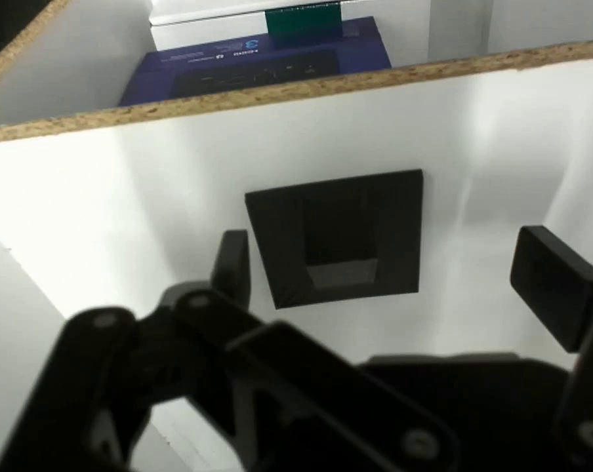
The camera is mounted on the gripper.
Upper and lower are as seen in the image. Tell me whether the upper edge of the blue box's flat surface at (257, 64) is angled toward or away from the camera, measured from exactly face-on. Away
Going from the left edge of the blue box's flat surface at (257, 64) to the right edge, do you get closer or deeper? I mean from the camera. Closer
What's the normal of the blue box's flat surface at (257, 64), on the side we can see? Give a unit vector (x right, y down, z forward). [-0.16, -0.71, -0.68]
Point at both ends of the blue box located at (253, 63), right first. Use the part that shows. (388, 42) and (113, 84)
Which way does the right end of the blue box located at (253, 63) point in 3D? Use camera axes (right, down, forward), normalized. [0.99, -0.12, -0.11]
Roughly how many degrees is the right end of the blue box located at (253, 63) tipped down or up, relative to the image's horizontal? 9° up
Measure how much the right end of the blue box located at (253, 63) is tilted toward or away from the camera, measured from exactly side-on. 9° toward
